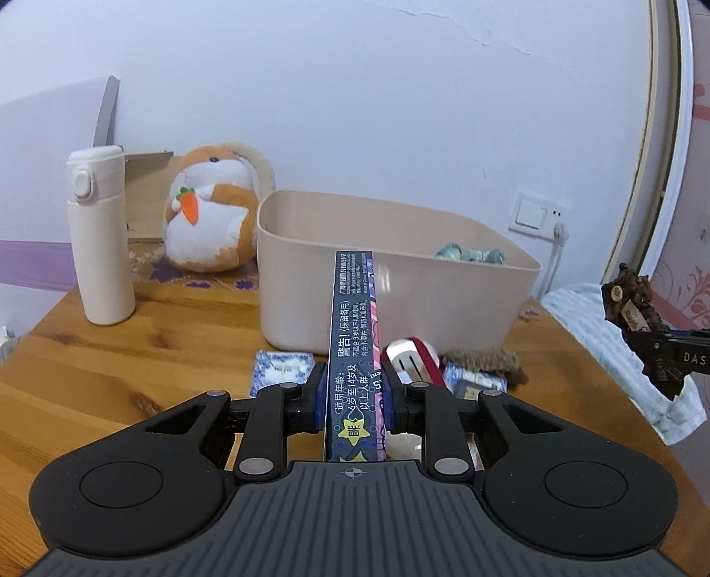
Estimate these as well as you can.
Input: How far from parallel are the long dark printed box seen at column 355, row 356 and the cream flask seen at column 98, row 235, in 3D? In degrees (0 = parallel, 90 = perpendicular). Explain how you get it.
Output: Ends: upper column 356, row 250; lower column 354, row 462
Axis, lower to upper (right, down, forward): [0.01, -0.56, 0.83]
Other ends: upper column 101, row 145; lower column 108, row 325
Other axis, lower to upper: [0.26, -0.86, -0.43]
Result: 83°.
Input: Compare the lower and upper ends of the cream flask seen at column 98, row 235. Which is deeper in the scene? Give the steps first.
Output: Ends: upper column 101, row 145; lower column 108, row 325
Axis, lower to upper (right, down, forward): [0.26, -0.86, -0.43]
Result: Lower.
